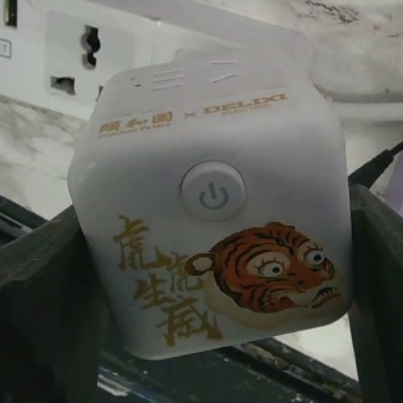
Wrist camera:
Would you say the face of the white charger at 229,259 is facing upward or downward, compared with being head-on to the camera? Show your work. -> Normal (right, down, forward): x=-0.02, y=0.50, z=-0.87
Result: down
